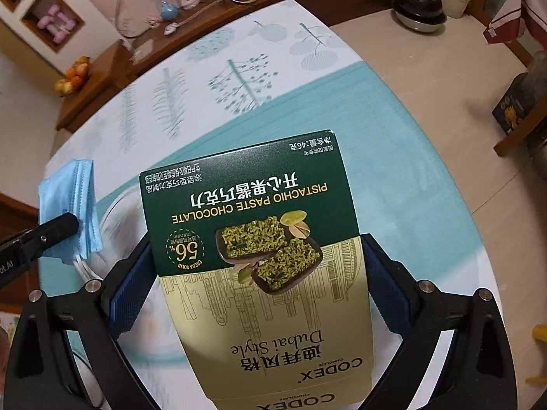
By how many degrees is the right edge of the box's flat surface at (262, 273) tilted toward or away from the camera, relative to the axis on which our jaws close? toward the camera by 1 degree
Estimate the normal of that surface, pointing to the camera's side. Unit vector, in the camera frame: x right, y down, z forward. [0.04, -0.04, -1.00]
